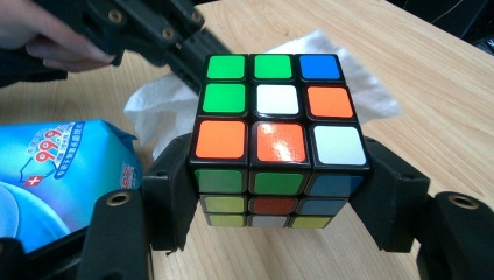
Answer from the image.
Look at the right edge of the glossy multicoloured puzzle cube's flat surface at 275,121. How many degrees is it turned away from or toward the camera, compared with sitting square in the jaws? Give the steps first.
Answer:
Normal (right, down, forward): (0.01, -0.58, -0.82)
Line between the fingertips: (1.00, 0.01, 0.01)
Result: 0°.
